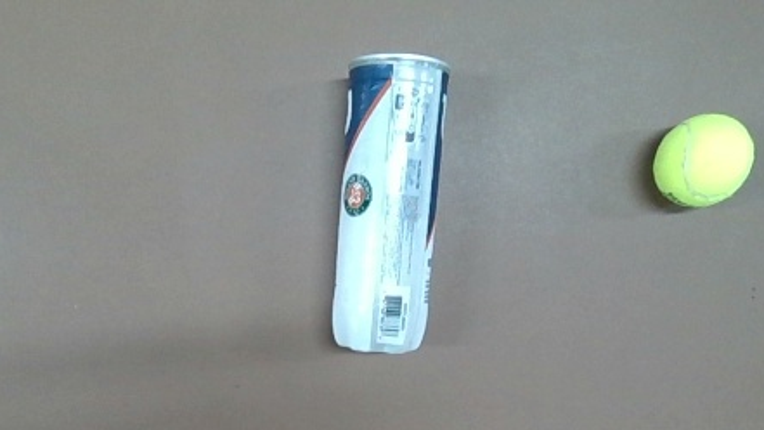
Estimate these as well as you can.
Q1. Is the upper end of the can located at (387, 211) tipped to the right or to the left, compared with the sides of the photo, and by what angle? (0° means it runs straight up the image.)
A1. right by 3 degrees

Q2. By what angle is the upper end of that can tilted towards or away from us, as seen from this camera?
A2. away by 4 degrees

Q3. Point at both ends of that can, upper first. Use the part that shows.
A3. (395, 55) and (379, 351)

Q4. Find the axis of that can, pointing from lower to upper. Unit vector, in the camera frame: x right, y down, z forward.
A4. (0.04, -1.00, 0.07)

